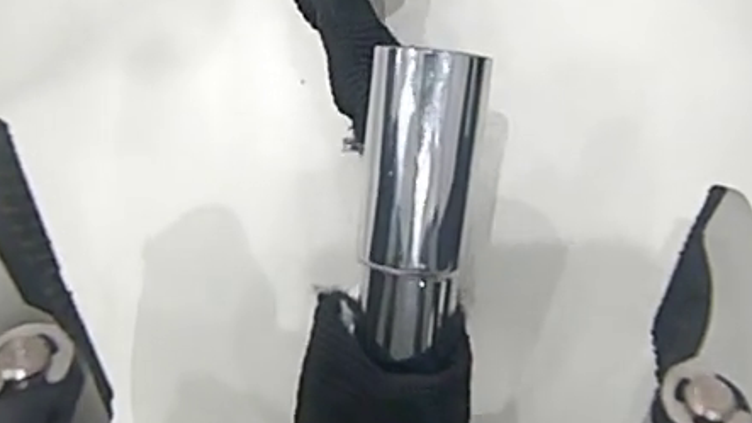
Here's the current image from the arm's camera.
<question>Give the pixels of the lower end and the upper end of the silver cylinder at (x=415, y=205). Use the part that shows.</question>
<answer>(x=401, y=363) and (x=429, y=48)</answer>
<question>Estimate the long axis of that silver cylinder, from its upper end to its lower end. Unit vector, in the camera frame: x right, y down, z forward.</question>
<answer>[-0.08, 0.99, 0.10]</answer>
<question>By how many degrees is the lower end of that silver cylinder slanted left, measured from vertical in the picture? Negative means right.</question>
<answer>5</answer>
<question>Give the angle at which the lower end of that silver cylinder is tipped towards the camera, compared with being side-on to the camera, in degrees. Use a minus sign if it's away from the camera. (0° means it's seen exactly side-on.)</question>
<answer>-6</answer>
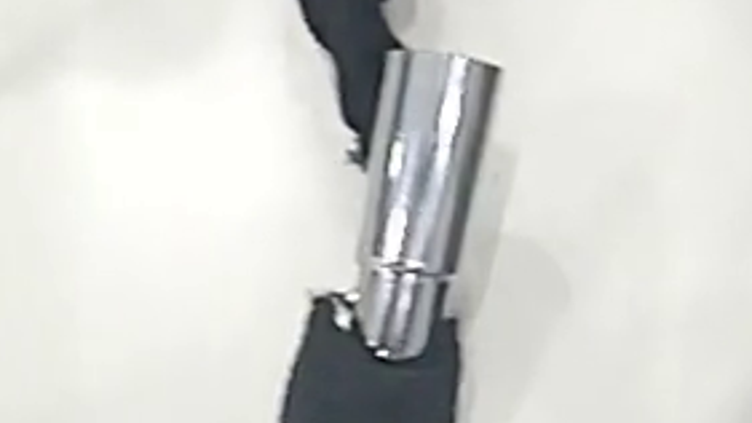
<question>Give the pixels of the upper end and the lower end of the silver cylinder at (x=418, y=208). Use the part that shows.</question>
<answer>(x=448, y=52) and (x=389, y=361)</answer>
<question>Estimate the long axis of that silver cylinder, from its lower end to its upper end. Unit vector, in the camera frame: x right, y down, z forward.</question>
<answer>[0.19, -0.98, 0.07]</answer>
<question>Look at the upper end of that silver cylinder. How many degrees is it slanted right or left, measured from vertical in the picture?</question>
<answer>11 deg right.</answer>
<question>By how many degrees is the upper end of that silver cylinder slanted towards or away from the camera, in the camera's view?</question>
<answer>4 deg away from the camera.</answer>
